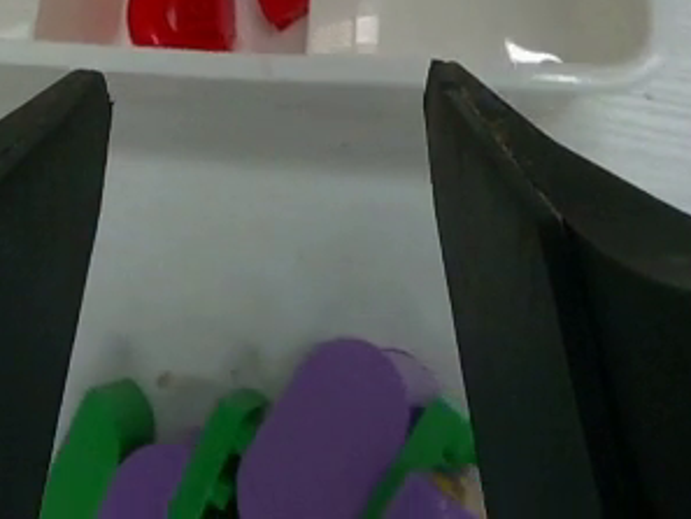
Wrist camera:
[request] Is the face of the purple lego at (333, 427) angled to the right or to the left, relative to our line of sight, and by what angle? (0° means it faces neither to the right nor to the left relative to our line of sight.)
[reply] 24 degrees left
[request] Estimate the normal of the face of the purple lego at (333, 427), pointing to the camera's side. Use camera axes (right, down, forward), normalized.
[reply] (-0.39, -0.15, -0.91)
